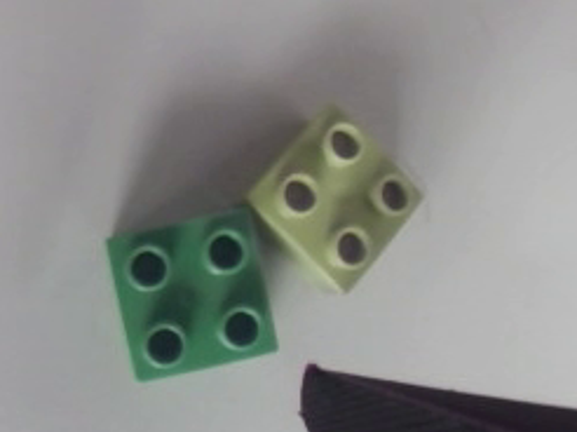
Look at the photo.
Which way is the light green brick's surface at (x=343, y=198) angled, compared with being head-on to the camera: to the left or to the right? Right
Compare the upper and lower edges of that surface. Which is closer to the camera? Lower
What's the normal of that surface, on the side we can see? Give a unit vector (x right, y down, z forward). (0.23, -0.10, -0.97)
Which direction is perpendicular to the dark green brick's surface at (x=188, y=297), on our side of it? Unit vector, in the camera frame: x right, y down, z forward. (0.27, -0.08, -0.96)
